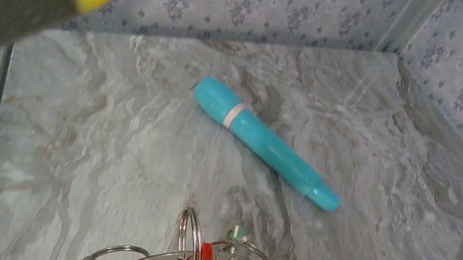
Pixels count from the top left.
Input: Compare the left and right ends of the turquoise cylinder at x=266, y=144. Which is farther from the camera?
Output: Left
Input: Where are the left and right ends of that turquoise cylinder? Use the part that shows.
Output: x=199, y=82 and x=336, y=208
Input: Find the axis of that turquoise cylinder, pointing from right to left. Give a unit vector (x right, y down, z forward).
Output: x=-0.70, y=-0.66, z=0.27
